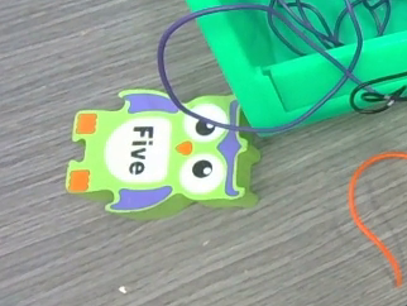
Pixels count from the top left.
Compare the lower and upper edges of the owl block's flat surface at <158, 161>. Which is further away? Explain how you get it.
Normal (right, down, forward): x=-0.36, y=-0.28, z=-0.89
Result: upper
